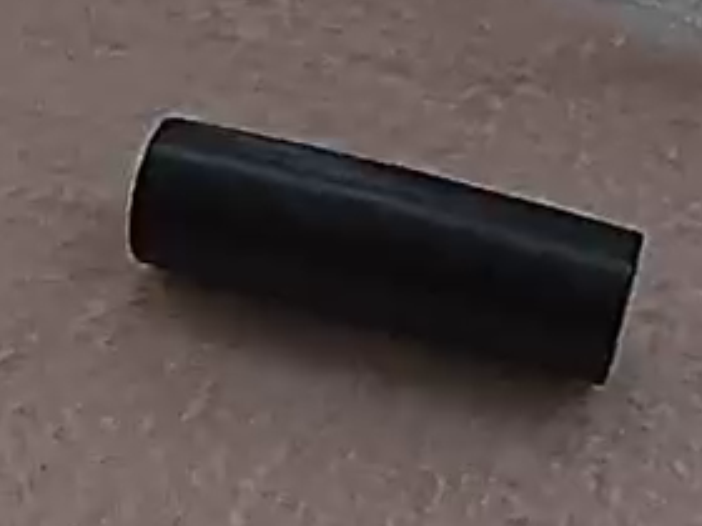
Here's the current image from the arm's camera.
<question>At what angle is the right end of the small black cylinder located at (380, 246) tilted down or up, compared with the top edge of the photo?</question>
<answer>16 degrees down.</answer>
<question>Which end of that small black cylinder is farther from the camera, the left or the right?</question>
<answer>Left.</answer>
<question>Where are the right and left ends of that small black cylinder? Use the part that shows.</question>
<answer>(622, 319) and (135, 181)</answer>
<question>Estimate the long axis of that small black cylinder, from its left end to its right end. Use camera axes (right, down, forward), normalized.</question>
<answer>(0.95, 0.27, -0.17)</answer>
